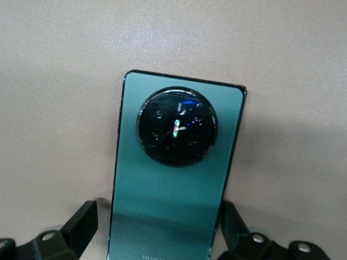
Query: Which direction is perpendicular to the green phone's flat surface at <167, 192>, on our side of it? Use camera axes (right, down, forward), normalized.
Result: [-0.10, 0.19, -0.98]
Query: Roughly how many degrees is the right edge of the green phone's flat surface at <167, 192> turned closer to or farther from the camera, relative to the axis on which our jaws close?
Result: closer to the camera by 6°
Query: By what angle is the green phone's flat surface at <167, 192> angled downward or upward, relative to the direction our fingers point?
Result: downward by 4°
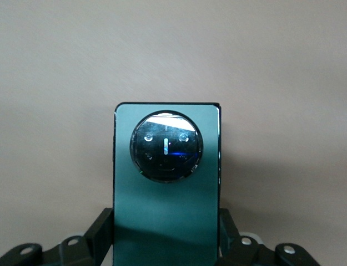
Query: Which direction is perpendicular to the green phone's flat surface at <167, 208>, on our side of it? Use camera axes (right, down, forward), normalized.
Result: [-0.06, -0.03, -1.00]
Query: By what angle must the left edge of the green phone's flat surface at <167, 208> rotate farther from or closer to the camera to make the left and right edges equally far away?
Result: turn it closer to the camera by 5°
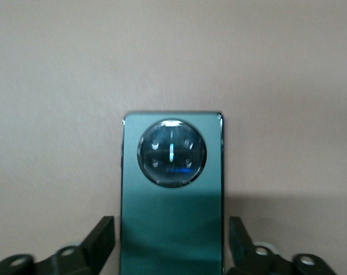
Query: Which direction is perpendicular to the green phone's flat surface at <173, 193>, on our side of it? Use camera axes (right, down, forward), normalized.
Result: [-0.05, -0.17, -0.99]
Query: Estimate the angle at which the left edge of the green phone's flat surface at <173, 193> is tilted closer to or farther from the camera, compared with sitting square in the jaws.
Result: closer to the camera by 1°
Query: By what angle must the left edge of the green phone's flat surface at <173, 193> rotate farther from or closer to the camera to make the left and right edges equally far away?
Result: turn it closer to the camera by 3°
